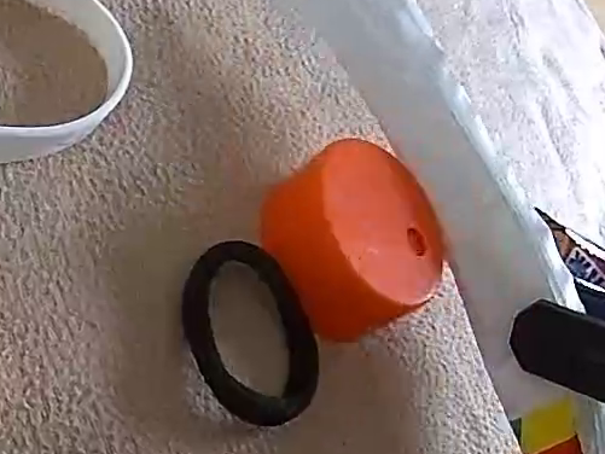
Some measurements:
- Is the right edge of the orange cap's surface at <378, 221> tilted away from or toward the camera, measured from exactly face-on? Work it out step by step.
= Normal (right, down, forward): (0.60, -0.40, -0.69)
Result: away
